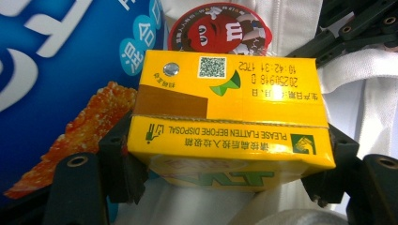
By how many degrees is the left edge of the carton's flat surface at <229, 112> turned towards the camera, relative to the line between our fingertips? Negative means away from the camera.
-2
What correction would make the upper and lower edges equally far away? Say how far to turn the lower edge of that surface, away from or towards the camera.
Turn it 21° away from the camera
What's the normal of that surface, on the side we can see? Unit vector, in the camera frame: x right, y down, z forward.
(-0.03, -0.36, -0.93)
